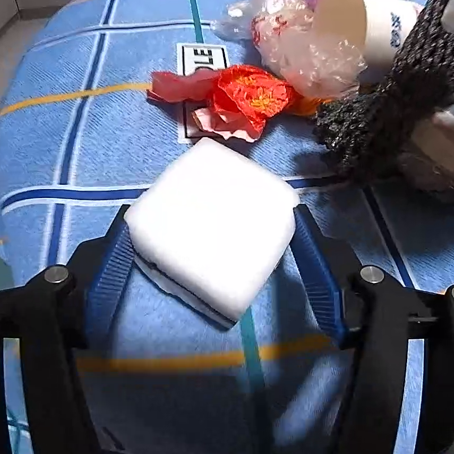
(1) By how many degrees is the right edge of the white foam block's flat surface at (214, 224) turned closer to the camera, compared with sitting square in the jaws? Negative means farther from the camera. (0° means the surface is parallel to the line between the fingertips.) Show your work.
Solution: Normal (right, down, forward): x=0.12, y=-0.52, z=-0.85
Line between the fingertips: x=1.00, y=0.00, z=0.06
Result: -4
